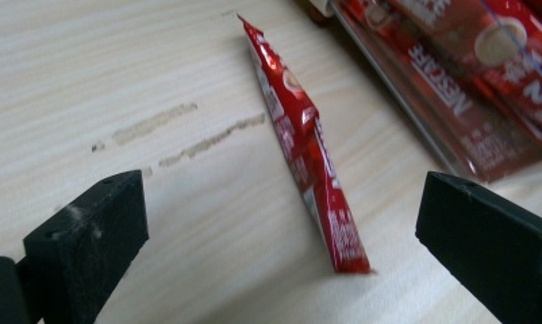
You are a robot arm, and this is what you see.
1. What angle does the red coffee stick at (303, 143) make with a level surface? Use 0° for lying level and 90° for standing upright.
0°
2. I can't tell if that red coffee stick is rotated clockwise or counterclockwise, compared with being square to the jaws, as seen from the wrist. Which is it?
Counterclockwise
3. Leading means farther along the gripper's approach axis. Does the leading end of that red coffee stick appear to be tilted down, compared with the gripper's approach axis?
No
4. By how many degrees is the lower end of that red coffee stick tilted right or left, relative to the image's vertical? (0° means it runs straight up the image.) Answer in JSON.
{"direction": "right", "degrees": 22}
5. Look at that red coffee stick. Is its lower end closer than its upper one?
Yes
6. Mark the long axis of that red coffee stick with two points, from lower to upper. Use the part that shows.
(355, 276) and (249, 11)
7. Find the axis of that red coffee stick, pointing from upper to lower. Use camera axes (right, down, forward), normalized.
x=0.30, y=0.88, z=-0.36
